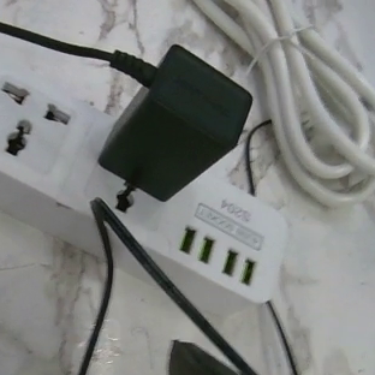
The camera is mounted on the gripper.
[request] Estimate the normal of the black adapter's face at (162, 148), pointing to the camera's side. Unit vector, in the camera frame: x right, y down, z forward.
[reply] (-0.30, 0.74, -0.60)
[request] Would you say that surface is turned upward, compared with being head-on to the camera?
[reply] No
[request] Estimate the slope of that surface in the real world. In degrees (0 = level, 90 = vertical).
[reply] 89 deg
